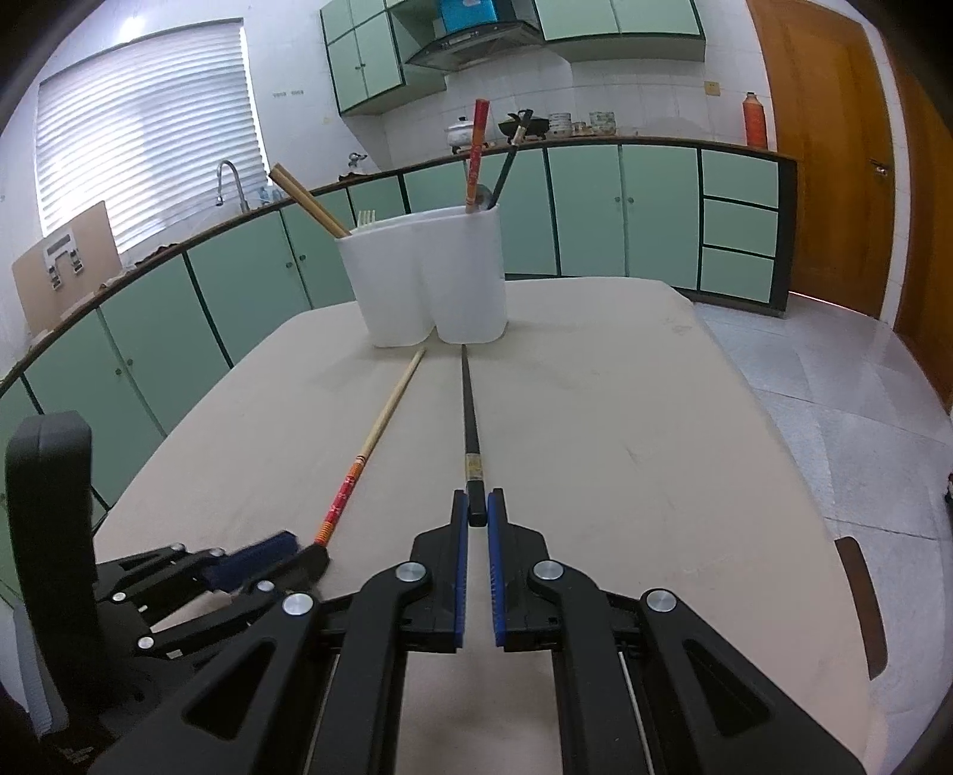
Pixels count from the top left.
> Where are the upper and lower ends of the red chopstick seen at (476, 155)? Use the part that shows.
(483, 98) and (468, 212)
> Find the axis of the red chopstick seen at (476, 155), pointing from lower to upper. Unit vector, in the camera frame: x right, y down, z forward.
x=0.11, y=-0.51, z=-0.85
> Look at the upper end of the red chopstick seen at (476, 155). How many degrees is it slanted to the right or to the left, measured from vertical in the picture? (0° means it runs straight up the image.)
to the right by 7 degrees
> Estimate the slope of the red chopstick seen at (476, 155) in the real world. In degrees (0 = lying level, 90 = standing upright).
60 degrees
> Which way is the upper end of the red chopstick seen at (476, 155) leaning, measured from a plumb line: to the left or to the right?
to the right
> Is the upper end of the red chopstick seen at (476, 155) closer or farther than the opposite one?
closer
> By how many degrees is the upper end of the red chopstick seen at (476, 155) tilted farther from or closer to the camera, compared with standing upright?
closer to the camera by 26 degrees
